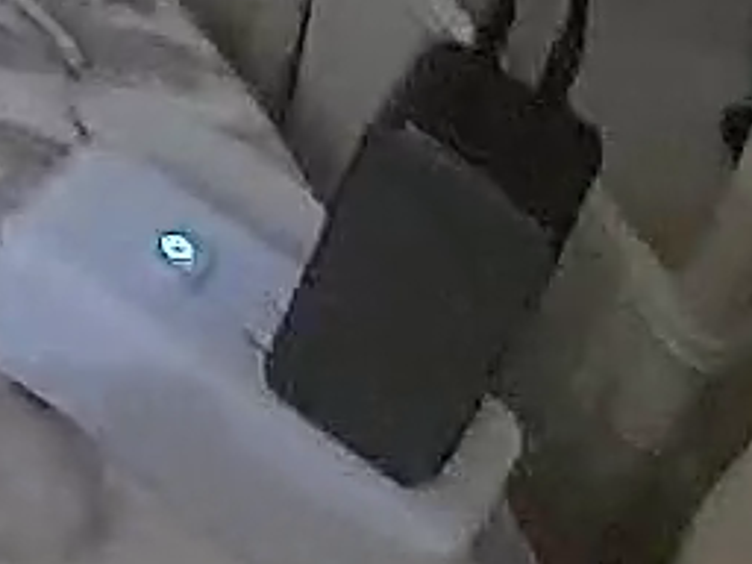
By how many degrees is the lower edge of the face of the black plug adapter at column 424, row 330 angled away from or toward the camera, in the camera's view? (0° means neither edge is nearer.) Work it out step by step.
Normal (right, down, forward): (-0.26, 0.54, -0.80)
Result: 35 degrees away from the camera.

